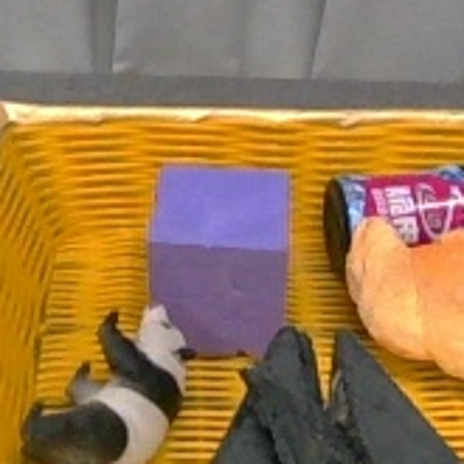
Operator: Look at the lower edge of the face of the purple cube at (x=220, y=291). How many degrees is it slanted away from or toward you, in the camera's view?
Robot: 41 degrees away from me
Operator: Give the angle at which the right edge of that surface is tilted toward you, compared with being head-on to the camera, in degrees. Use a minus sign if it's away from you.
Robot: 3
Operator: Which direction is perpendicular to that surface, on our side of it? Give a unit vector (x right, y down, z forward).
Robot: (-0.03, 0.61, -0.79)
